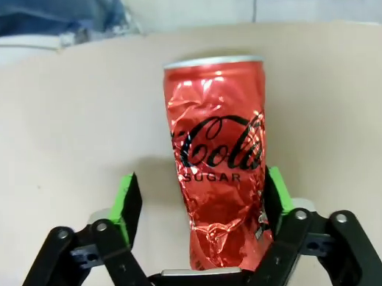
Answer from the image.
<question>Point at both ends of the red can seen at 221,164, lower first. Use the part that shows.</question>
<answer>230,271 and 210,57</answer>
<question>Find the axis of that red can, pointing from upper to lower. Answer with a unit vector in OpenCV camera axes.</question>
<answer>x=0.12, y=0.96, z=0.25</answer>
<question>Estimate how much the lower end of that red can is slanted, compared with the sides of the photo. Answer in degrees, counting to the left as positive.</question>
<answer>-5</answer>
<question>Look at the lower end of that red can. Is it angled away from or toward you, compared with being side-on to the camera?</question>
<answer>Away from me</answer>
